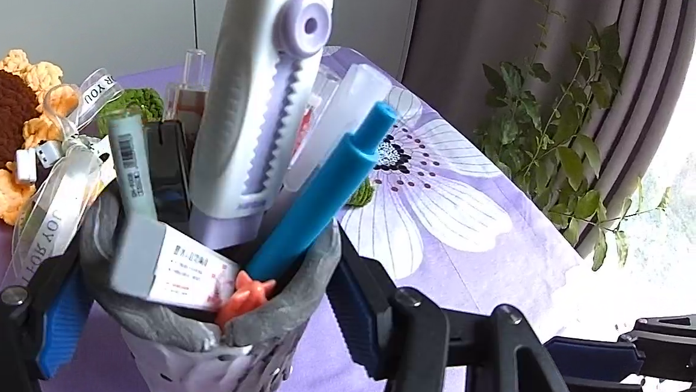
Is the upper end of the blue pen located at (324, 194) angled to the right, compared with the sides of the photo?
yes
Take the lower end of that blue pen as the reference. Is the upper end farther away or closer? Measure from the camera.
closer
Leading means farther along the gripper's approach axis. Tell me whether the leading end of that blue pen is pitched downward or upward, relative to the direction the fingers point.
downward
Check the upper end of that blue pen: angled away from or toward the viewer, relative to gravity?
away from the viewer
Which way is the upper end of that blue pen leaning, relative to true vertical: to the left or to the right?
to the right
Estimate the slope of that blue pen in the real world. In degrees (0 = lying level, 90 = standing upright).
66°
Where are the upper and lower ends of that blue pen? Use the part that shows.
(387, 104) and (255, 280)
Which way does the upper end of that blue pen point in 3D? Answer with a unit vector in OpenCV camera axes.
(0.55, -0.70, -0.45)
